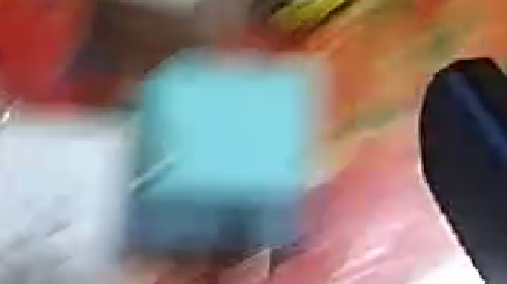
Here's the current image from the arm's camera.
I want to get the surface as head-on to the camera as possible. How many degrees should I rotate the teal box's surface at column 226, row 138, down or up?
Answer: turn it 19° down
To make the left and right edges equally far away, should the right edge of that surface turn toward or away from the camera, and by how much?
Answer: turn it 3° toward the camera
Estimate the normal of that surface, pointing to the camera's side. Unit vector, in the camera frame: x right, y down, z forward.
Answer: [0.08, -0.32, -0.94]
